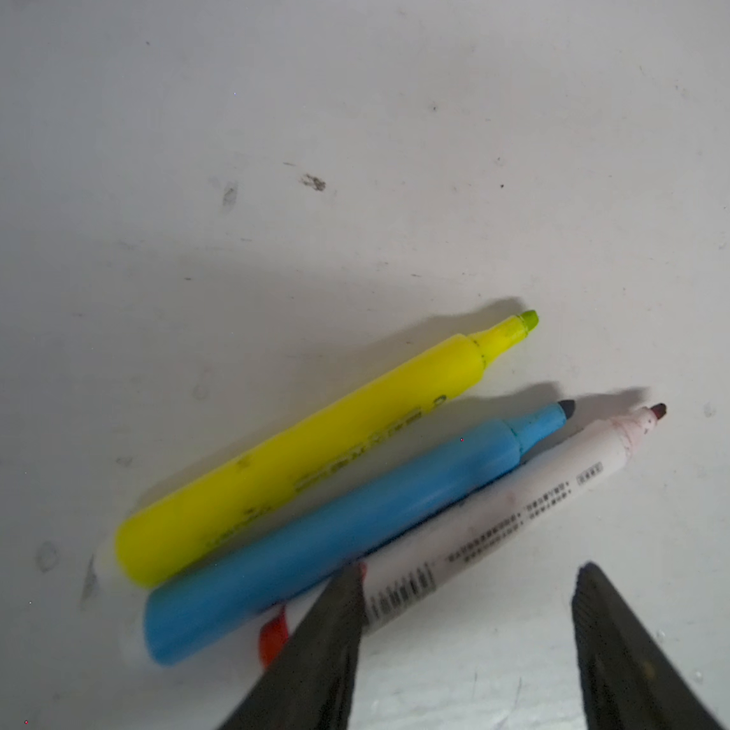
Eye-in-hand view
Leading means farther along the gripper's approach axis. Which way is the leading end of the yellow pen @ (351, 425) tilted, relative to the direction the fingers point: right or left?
Right.

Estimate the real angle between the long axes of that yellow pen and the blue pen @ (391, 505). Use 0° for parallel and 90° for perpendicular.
6 deg.

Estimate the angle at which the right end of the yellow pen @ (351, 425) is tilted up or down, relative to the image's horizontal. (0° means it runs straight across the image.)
31 deg up.

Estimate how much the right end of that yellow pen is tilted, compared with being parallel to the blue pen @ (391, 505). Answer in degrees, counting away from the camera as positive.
-1

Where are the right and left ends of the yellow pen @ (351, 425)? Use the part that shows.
(536, 314) and (92, 580)

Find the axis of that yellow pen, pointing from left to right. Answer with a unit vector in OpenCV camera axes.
(0.88, -0.46, 0.13)

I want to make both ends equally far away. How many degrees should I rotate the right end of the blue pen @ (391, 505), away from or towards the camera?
Turn it 5 deg towards the camera.

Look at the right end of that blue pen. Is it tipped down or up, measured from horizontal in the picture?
Up.

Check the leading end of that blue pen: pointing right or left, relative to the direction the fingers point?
Right.

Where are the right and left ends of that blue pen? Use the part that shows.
(574, 404) and (142, 641)

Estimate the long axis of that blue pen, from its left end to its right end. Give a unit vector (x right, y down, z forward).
(0.92, -0.36, 0.13)

